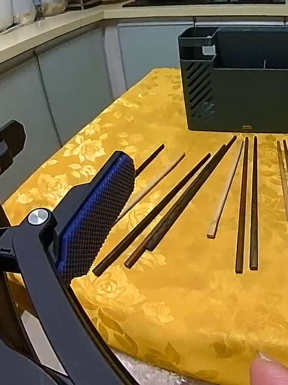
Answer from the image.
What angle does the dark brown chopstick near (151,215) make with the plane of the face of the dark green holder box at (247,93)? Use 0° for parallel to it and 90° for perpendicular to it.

73°.

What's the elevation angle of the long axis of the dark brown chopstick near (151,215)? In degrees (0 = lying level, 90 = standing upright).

0°.

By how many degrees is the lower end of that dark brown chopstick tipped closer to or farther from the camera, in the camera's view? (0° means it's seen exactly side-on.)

Closer by 30°.

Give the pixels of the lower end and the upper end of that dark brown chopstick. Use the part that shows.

(94,274) and (209,154)

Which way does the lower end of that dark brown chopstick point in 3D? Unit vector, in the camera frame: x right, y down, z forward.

[-0.63, 0.60, -0.50]

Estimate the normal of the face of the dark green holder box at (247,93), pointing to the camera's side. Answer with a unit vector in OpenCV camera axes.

[-0.37, 0.69, -0.63]

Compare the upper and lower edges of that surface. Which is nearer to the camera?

Upper.

